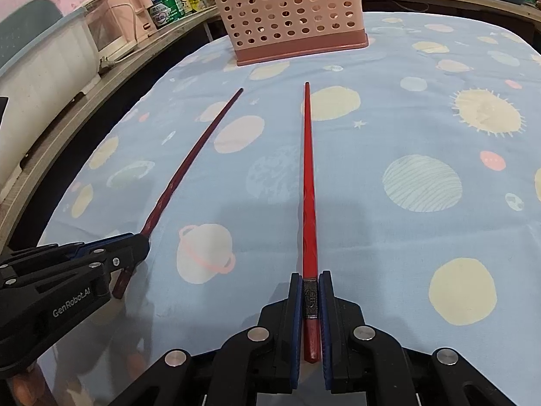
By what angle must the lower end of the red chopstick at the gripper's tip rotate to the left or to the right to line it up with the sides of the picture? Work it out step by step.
Ends: lower <312, 362>; upper <306, 82>
Result: Turn it to the left by 1 deg
